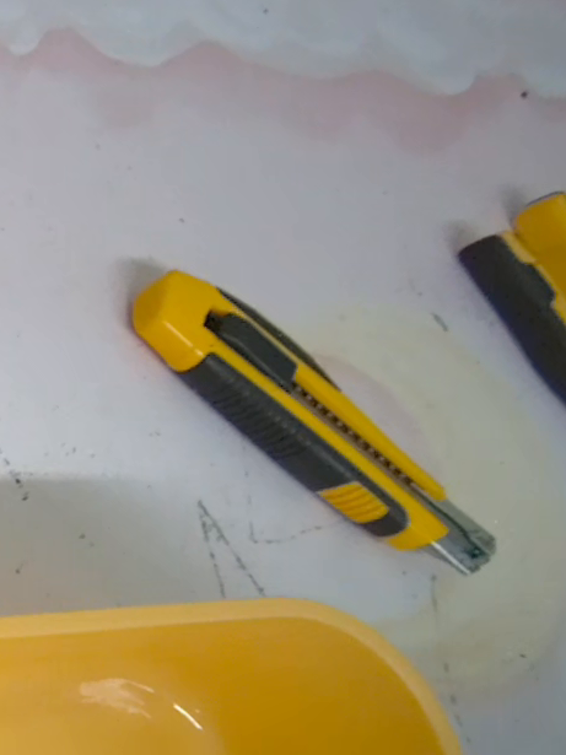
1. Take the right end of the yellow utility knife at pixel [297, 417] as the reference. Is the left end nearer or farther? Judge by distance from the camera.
Nearer.
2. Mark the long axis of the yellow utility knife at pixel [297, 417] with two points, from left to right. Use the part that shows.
[151, 284] and [469, 574]
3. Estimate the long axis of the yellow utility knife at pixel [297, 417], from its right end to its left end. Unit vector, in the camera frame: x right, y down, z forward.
[-0.60, -0.69, -0.41]
